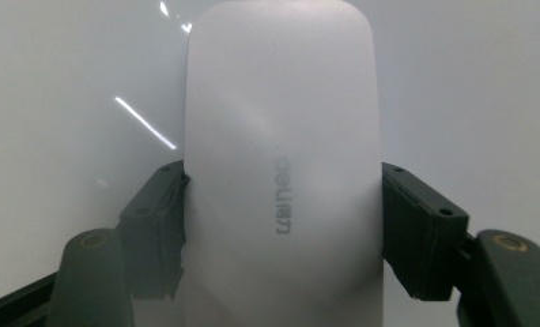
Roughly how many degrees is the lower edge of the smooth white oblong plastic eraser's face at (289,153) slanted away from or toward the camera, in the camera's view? Toward by 6 deg.
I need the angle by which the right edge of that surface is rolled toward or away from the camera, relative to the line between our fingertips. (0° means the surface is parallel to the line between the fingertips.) Toward by 2 deg.
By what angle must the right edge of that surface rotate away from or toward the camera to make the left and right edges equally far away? Turn it toward the camera by 6 deg.
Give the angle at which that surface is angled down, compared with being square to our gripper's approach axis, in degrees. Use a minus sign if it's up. -22
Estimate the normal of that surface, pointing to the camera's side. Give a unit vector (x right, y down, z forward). x=0.04, y=-0.07, z=-1.00
